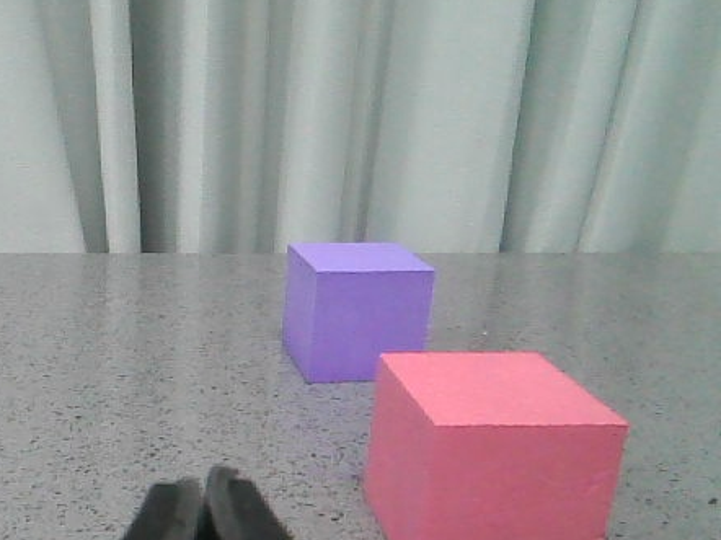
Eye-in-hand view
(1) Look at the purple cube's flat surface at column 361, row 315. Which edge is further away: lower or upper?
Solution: Lower.
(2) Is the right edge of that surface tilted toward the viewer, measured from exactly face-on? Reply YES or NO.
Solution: NO
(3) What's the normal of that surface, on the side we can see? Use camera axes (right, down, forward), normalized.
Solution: (0.29, 0.27, -0.92)
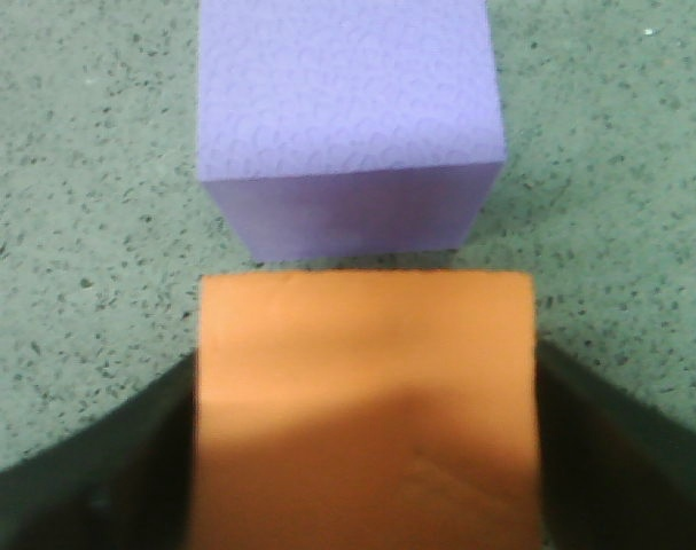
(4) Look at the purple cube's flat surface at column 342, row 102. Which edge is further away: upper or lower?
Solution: Upper.
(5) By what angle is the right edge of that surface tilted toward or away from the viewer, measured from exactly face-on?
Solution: 5° toward.
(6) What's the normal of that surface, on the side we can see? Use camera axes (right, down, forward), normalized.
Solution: (-0.06, -0.24, -0.97)
